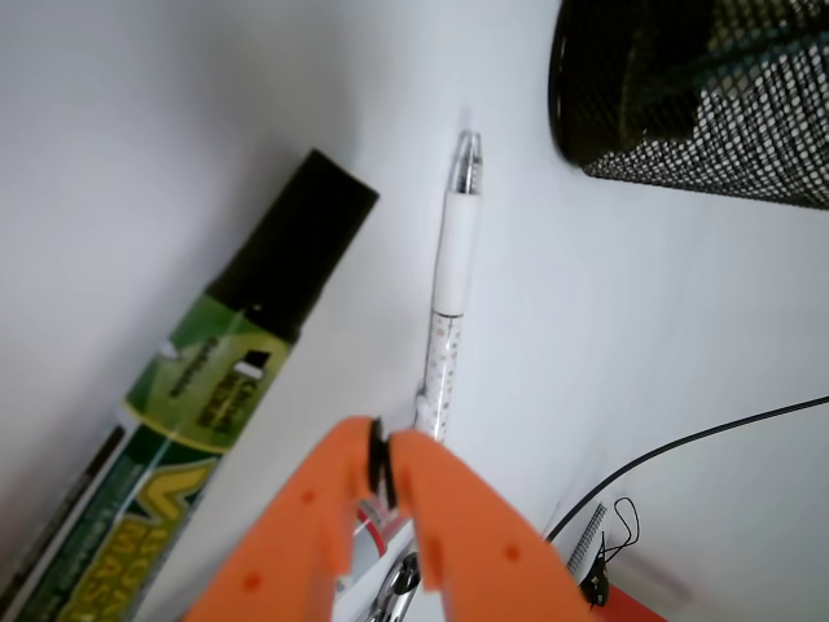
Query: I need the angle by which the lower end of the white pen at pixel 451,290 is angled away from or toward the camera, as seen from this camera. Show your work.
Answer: Ends: lower 431,439; upper 473,132
Axis, upper to lower (right, down, forward): (-0.10, 0.92, 0.38)
Result: Away by 22°
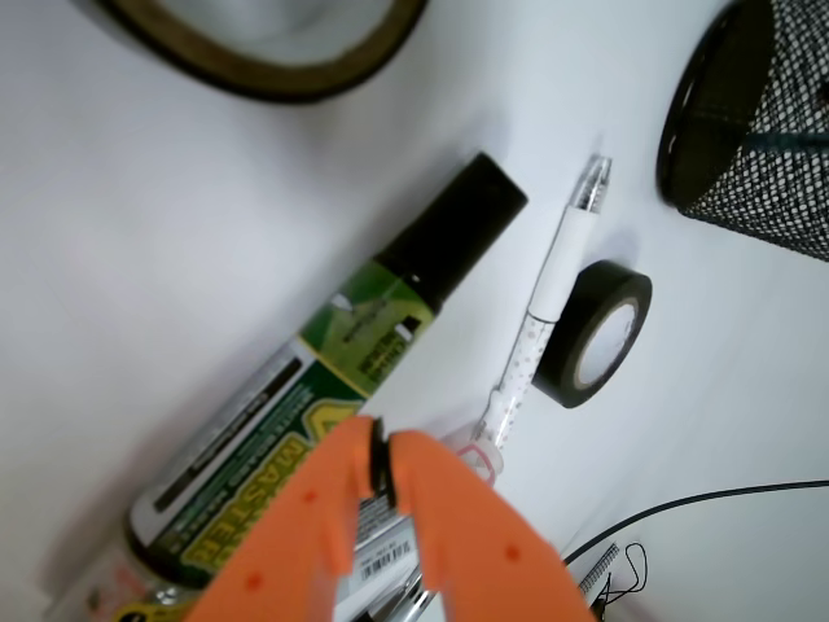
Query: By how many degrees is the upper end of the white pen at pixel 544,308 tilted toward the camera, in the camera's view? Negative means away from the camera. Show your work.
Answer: Ends: upper 606,157; lower 488,446
Axis, lower to upper (right, down, forward): (0.24, -0.89, -0.39)
Result: 19
